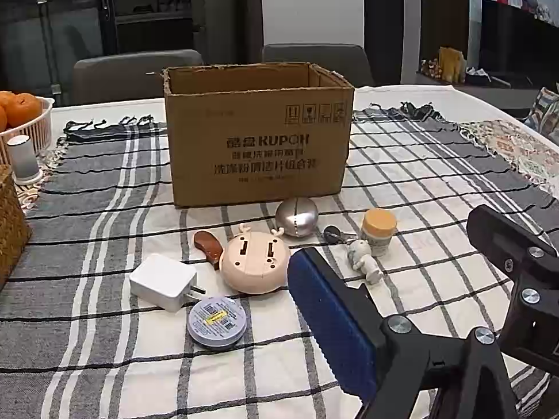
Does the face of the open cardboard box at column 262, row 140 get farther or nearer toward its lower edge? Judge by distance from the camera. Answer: farther
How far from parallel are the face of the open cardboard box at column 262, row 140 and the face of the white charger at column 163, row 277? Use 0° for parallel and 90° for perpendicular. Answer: 89°
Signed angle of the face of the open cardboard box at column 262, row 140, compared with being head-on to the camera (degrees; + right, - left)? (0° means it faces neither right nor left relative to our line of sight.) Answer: 15
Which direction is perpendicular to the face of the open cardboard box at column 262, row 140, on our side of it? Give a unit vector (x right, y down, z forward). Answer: (0.26, 0.59, -0.76)
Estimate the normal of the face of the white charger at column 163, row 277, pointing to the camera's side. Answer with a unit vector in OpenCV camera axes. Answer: (0.10, -0.81, -0.57)
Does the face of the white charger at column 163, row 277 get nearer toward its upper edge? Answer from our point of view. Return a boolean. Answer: false
